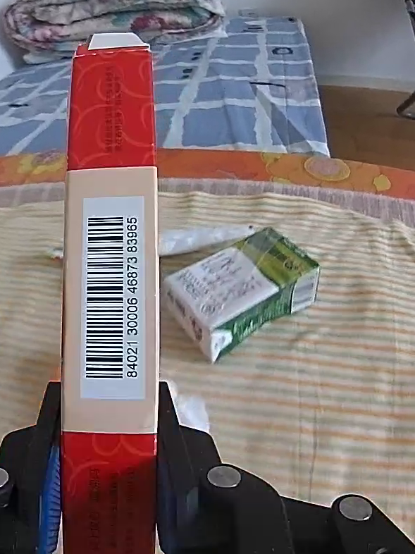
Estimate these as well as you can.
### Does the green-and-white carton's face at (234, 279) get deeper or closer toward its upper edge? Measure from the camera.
deeper

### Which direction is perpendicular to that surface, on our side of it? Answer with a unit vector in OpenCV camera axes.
(-0.08, -0.73, -0.68)

